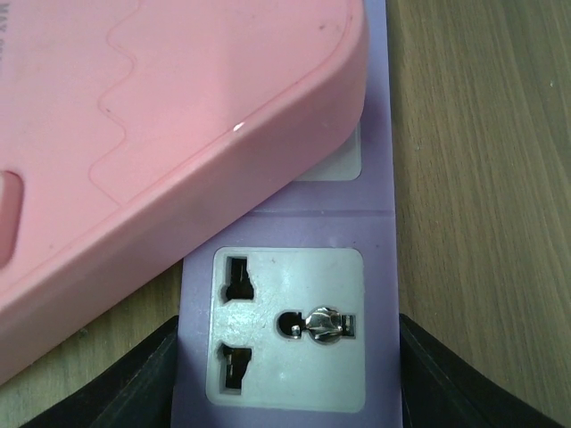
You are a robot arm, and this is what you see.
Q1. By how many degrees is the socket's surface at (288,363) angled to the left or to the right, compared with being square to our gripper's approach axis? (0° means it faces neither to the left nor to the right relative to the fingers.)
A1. 0 deg

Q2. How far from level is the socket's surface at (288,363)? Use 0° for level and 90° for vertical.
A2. 13 deg

